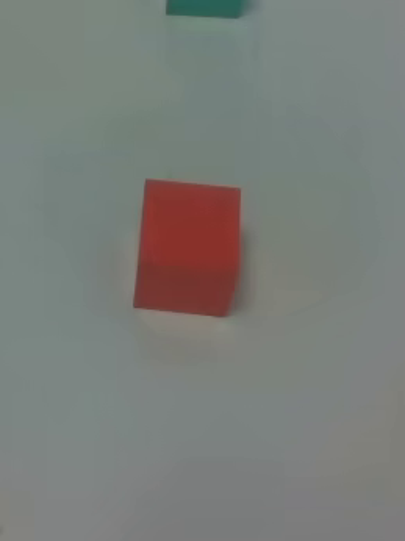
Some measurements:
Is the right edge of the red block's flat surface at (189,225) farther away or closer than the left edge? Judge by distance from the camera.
Farther away
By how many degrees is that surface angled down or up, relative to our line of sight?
Up by 31 degrees
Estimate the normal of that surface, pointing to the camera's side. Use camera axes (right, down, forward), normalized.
(0.13, -0.48, -0.87)
